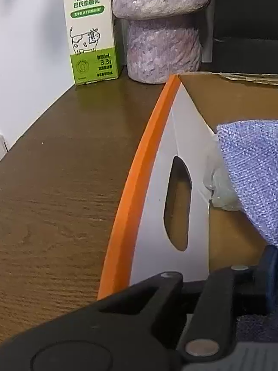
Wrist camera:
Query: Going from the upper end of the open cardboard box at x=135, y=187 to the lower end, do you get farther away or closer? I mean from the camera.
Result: Closer
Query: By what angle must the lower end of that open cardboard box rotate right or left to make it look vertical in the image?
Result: Turn it 16 deg right
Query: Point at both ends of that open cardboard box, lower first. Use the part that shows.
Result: x=110, y=302 and x=174, y=77
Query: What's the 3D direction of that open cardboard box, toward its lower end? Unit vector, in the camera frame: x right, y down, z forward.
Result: (-0.20, 0.65, -0.73)
